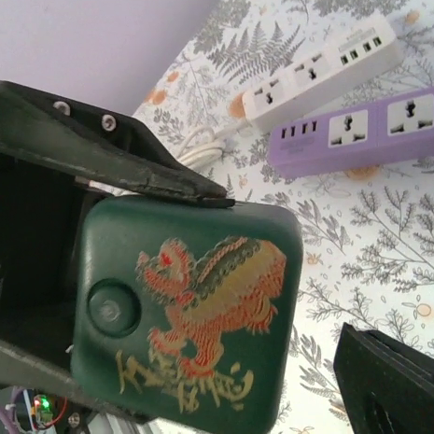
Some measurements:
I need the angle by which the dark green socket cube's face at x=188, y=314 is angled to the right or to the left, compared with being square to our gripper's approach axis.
left by 18 deg

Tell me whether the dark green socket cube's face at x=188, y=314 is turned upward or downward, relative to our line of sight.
down

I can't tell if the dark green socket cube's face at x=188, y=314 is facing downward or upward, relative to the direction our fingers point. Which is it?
up

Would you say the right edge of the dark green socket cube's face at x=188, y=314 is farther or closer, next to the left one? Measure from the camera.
closer

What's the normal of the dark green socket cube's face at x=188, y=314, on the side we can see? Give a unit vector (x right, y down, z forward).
(-0.18, 0.08, -0.98)

